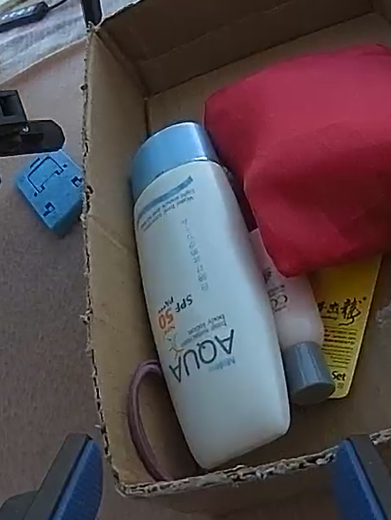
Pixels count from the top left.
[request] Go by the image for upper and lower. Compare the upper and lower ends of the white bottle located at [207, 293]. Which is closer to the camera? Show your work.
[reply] Ends: lower [246, 460]; upper [168, 125]
Axis, upper to lower (right, down, forward): (0.18, 0.80, -0.57)
Result: the lower end
